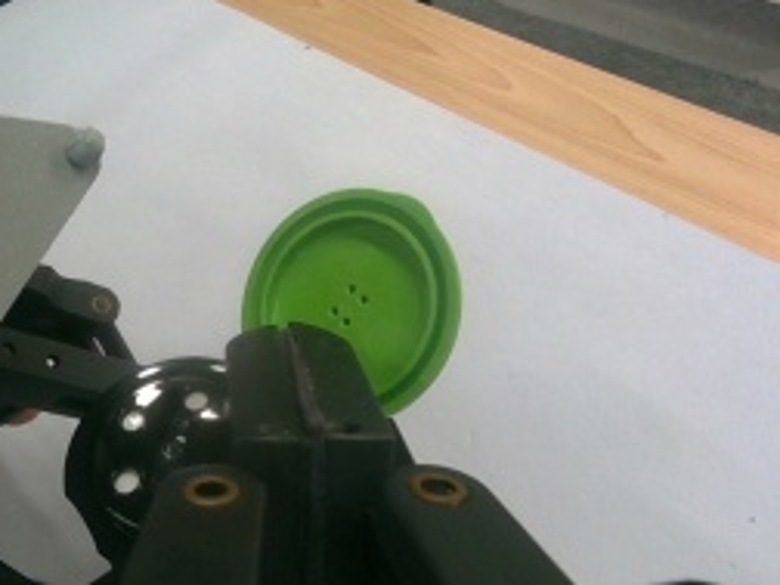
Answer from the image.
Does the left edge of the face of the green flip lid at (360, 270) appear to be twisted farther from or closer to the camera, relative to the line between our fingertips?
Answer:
farther
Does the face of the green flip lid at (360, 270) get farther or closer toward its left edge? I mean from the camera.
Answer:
farther
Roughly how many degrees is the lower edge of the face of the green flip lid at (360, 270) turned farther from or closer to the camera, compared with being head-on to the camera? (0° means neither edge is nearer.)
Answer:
farther by 1 degree
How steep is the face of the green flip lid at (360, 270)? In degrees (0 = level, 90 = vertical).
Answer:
49 degrees
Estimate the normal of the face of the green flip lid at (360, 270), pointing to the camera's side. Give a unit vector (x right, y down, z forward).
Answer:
[-0.41, 0.04, -0.91]
